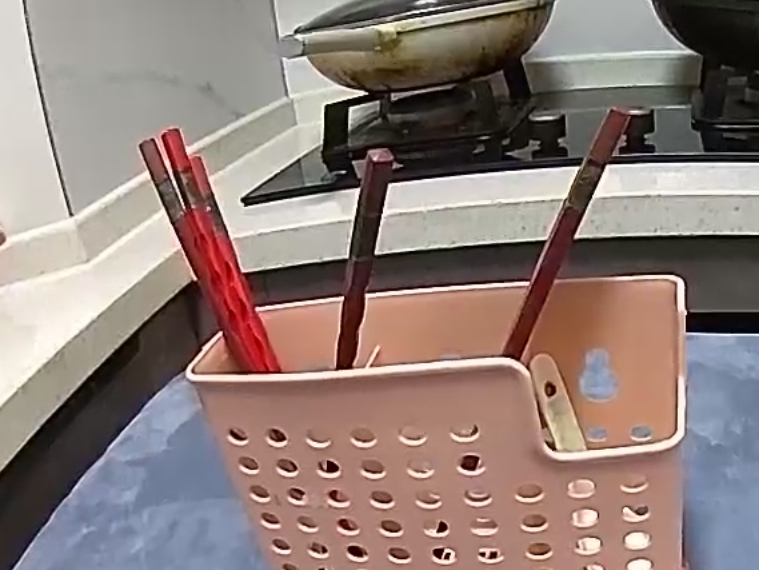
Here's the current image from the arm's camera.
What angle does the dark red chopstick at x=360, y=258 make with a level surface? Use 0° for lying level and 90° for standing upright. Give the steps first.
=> Ends: upper x=381, y=148; lower x=344, y=369
Axis, lower to upper (right, down, forward): [0.12, -0.73, -0.67]
Up: [-0.22, -0.91, -0.36]
Result: 62°
